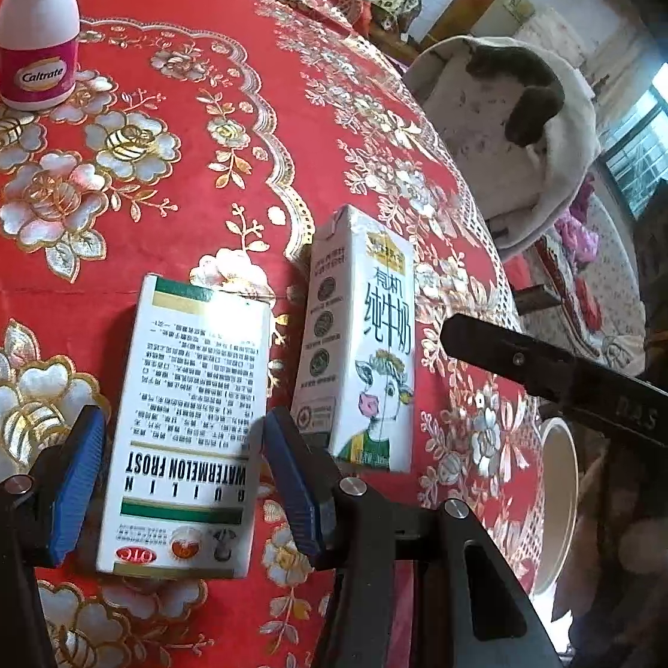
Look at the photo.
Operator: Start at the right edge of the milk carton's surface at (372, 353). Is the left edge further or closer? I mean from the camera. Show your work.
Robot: Normal (right, down, forward): x=0.61, y=-0.27, z=-0.75
Result: Closer
